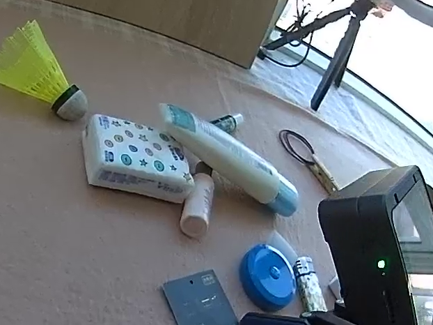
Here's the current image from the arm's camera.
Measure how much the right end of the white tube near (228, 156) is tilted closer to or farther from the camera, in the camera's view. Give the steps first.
Ends: right (296, 209); left (157, 108)
Axis, left to right (right, down, forward): (0.76, 0.49, 0.44)
Result: farther by 28 degrees

